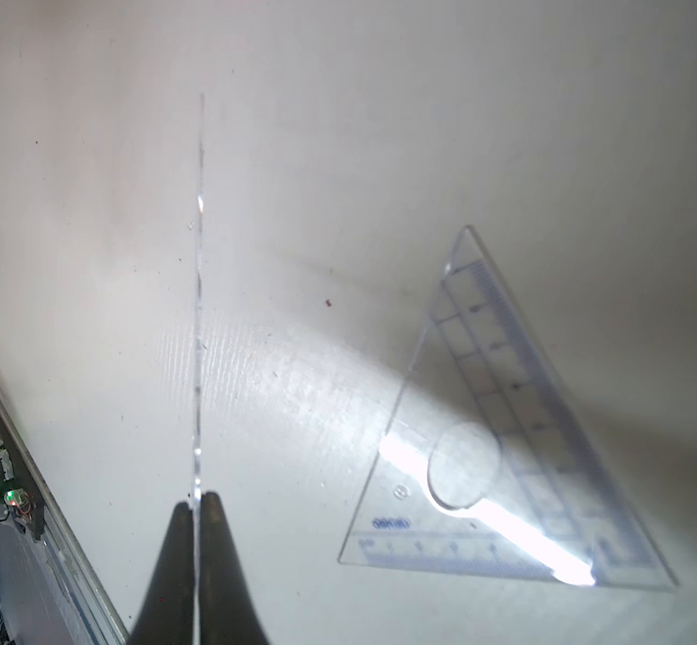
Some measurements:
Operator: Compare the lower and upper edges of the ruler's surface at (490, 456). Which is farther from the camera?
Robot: Lower.
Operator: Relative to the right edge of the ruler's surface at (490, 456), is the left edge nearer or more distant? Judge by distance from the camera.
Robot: More distant.
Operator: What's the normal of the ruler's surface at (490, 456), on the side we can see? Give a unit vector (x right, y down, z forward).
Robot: [-0.39, 0.19, -0.90]
